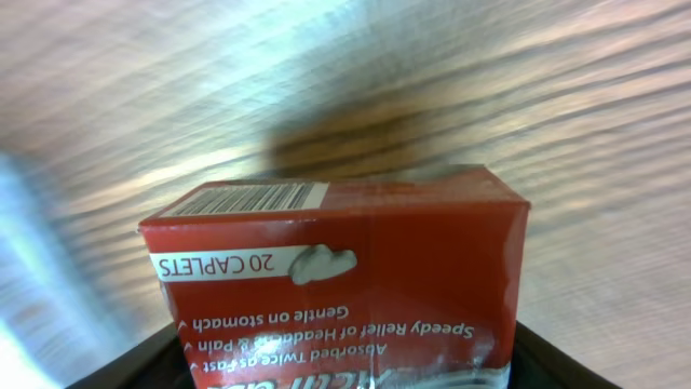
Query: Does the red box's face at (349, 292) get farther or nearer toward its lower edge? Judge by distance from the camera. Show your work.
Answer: Normal (right, down, forward): [0.00, 0.27, -0.96]
Result: Farther
